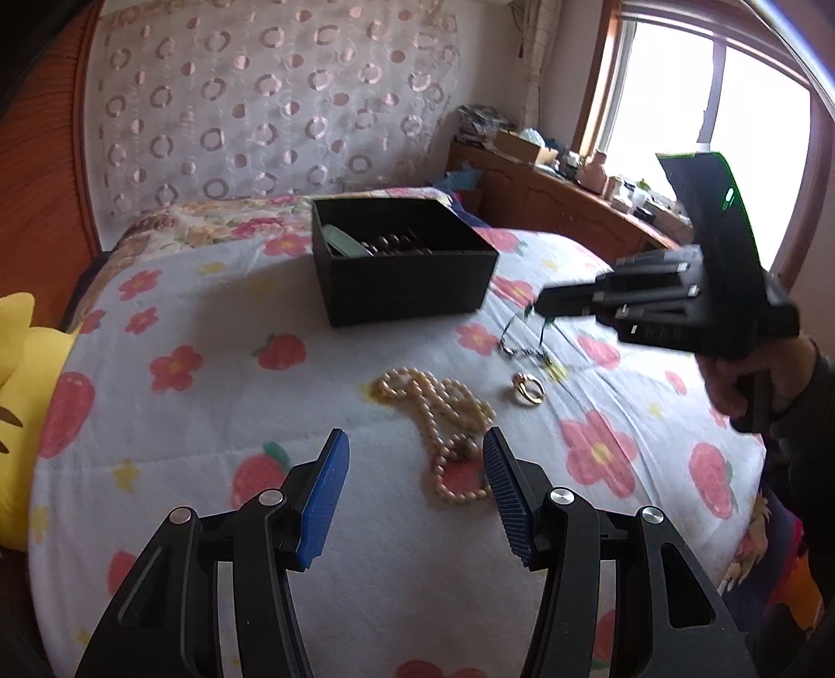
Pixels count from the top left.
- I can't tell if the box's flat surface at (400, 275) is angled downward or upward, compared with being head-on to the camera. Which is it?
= Downward
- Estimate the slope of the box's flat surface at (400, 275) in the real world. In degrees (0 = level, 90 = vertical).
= 90°
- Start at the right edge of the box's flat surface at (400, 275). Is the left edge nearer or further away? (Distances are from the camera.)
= Nearer
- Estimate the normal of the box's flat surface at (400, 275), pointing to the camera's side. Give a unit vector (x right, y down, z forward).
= x=0.36, y=0.66, z=-0.66
